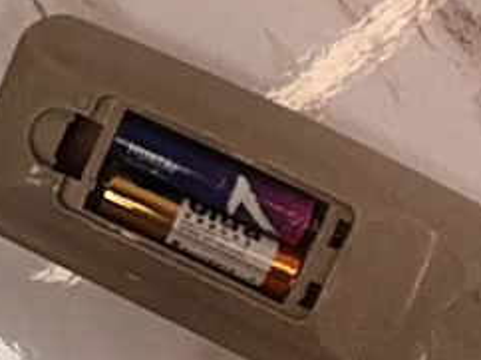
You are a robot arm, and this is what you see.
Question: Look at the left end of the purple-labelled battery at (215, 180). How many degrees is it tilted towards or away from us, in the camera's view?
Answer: 2 deg towards

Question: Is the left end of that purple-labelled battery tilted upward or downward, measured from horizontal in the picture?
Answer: up

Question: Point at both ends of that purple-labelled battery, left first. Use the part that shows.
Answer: (117, 135) and (312, 225)

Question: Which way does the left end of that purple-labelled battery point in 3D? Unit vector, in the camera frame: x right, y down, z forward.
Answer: (-0.91, -0.41, -0.07)

